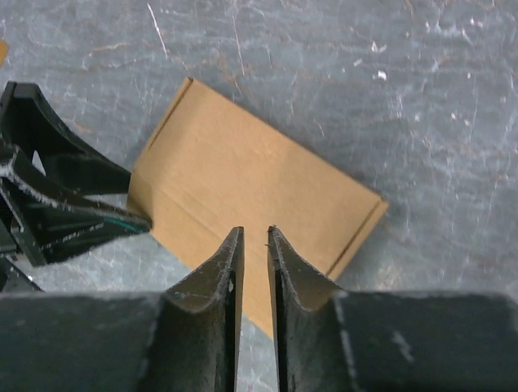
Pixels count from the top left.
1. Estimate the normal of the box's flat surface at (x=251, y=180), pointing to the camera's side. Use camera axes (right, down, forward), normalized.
[-0.28, -0.10, -0.95]
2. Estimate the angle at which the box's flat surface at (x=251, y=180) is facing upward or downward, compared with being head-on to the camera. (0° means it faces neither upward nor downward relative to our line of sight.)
upward by 9 deg
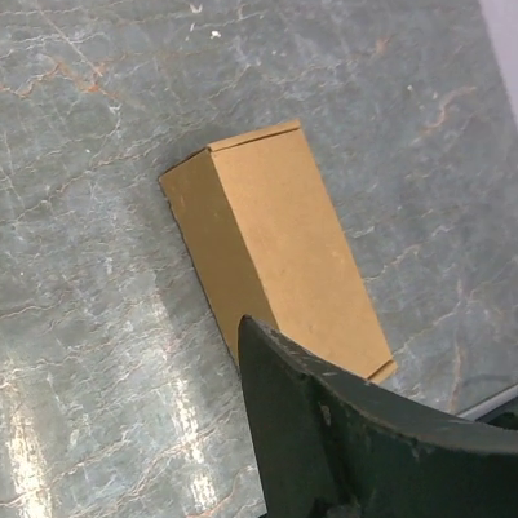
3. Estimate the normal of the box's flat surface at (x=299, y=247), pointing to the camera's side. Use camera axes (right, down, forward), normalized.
[0.70, -0.19, -0.69]
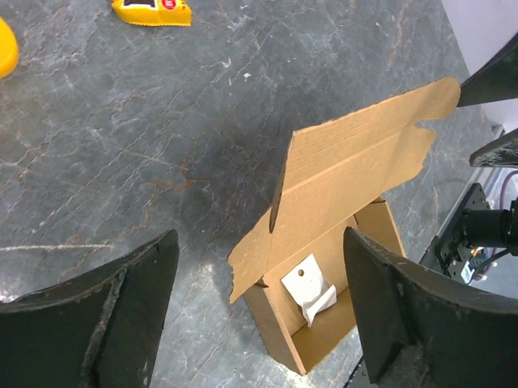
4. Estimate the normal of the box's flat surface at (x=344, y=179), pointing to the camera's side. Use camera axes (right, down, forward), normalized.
[0.61, 0.59, -0.52]
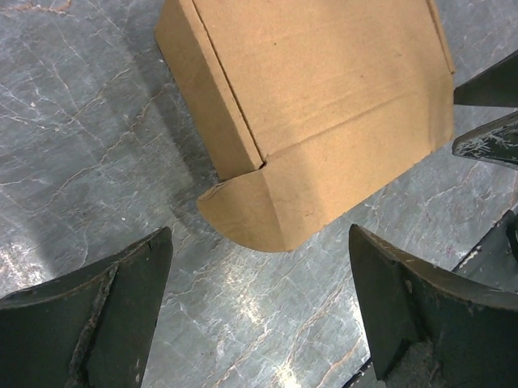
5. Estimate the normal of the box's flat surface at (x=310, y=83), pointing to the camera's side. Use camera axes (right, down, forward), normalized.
[0.46, -0.06, -0.89]
